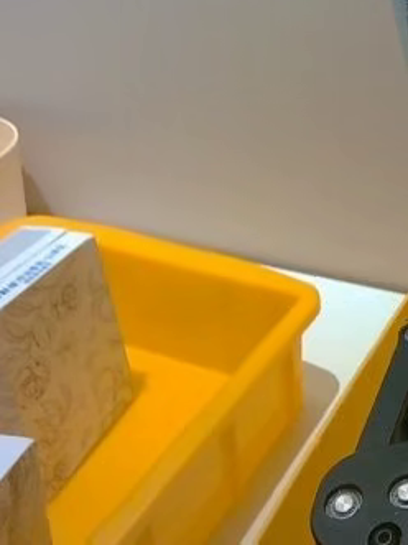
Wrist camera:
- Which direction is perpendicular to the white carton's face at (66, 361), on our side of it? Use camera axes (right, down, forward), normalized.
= x=0.88, y=0.14, z=-0.45
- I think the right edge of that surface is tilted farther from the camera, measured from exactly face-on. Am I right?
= yes
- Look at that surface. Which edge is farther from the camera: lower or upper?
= lower
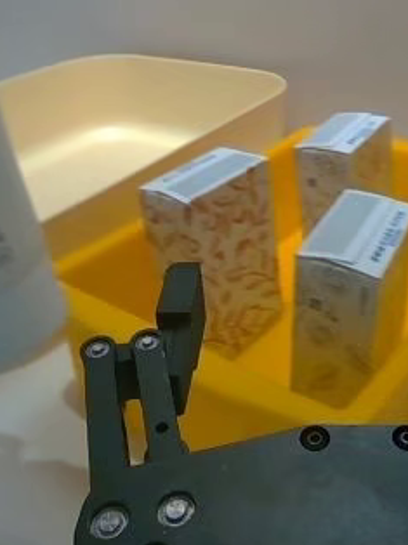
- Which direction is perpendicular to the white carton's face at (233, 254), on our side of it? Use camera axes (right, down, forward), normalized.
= x=0.71, y=0.26, z=-0.65
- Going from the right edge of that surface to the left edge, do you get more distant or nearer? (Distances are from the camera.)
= nearer
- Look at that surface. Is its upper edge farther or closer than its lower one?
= closer
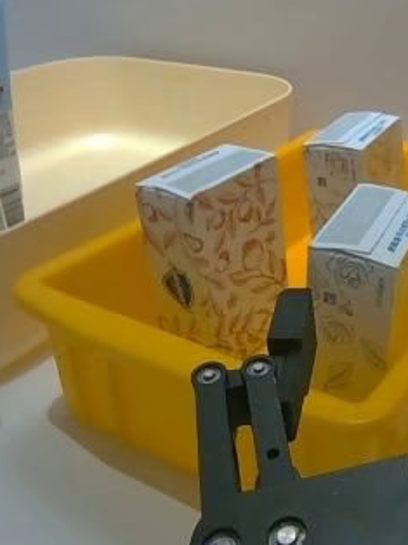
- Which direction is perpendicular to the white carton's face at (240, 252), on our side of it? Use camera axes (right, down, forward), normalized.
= x=0.71, y=0.24, z=-0.66
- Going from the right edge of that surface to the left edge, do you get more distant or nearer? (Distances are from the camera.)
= nearer
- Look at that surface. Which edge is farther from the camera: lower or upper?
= lower
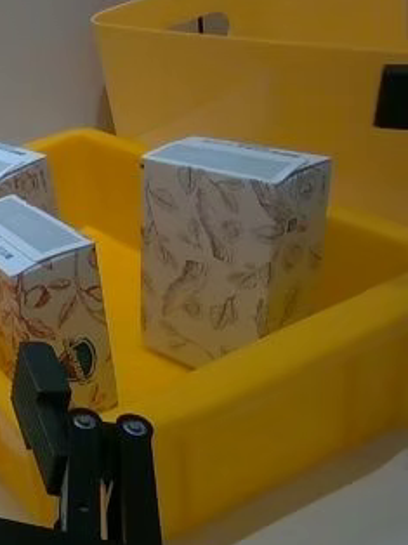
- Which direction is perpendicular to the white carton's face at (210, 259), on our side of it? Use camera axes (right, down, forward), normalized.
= x=-0.57, y=0.39, z=-0.72
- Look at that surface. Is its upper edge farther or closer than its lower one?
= closer
